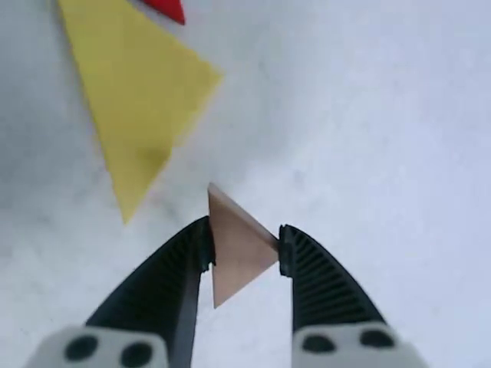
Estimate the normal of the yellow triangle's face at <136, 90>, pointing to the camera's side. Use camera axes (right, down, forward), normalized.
[0.26, 0.35, -0.90]
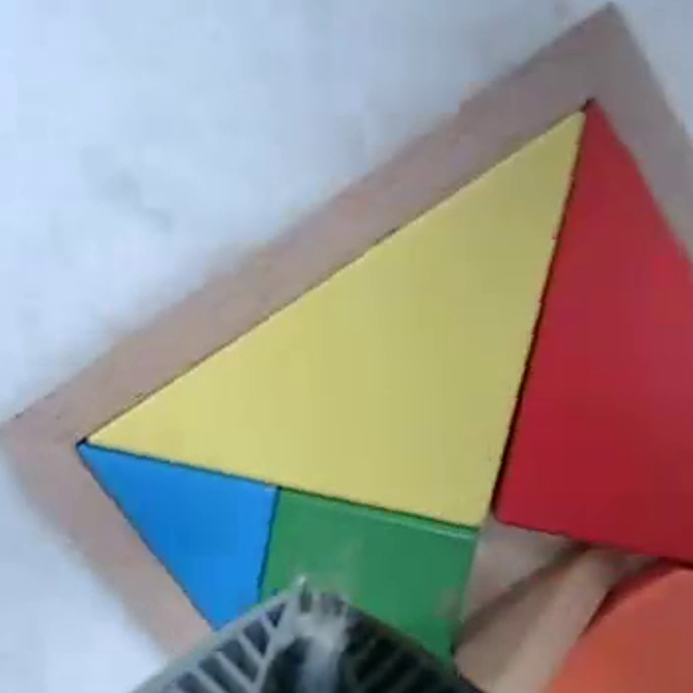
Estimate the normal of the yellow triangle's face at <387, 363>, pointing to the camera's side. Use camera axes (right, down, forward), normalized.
[-0.04, 0.09, -0.99]
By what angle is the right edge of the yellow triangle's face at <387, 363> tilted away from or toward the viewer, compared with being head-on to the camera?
0 degrees.
